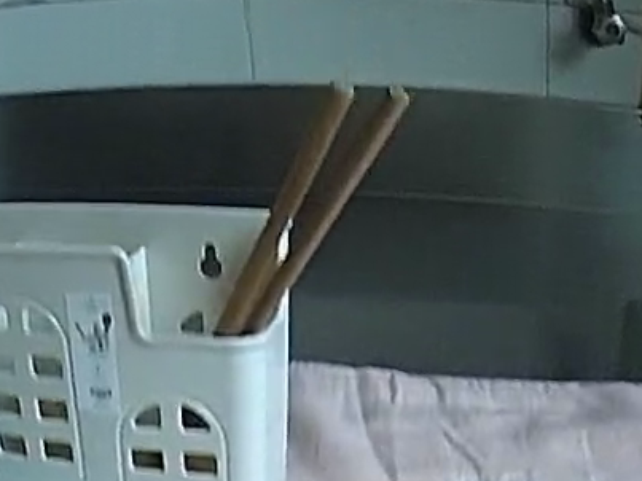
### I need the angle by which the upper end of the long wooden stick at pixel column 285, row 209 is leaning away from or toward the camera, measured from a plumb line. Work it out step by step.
Ends: upper column 345, row 83; lower column 223, row 336
Axis, lower to upper (right, down, forward): (0.34, -0.61, -0.71)
Up: (0.00, -0.96, -0.29)
Result: toward by 33°

